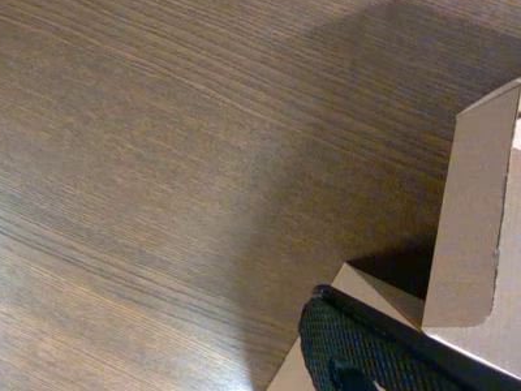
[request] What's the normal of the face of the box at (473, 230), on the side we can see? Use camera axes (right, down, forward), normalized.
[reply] (-0.89, -0.37, -0.26)
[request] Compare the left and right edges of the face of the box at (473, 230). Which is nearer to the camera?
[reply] the right edge
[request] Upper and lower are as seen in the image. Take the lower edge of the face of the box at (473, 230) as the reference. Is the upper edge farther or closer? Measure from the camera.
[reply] farther
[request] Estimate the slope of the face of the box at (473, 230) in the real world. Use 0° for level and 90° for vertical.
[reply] 89°
